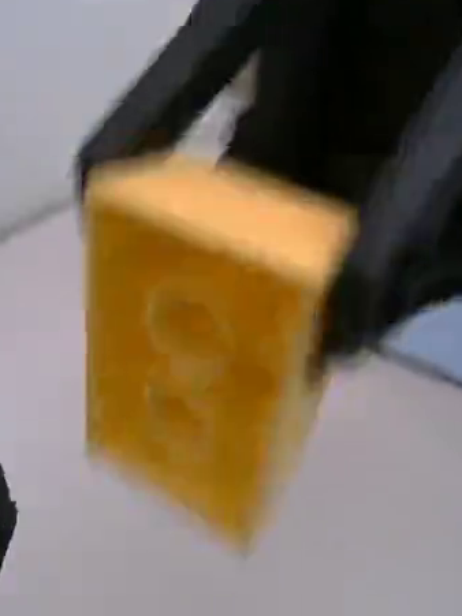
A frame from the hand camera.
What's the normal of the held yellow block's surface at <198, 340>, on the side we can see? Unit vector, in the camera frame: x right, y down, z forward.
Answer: x=-0.46, y=0.28, z=-0.84
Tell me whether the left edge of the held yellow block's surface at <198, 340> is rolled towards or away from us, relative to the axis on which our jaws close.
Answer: away from us
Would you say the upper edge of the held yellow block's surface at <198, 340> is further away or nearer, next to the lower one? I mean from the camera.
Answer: nearer
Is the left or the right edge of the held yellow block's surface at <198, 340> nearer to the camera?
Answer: the right edge
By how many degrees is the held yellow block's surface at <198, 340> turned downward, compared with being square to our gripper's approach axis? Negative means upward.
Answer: -10
